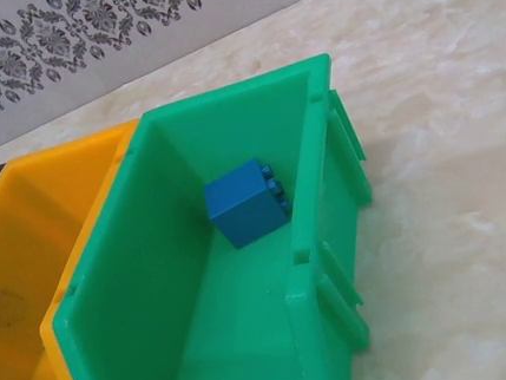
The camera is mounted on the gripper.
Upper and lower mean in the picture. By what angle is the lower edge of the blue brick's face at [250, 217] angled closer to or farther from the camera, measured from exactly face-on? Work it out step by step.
Normal (right, down, forward): [0.16, 0.59, -0.79]
Result: 40° farther.

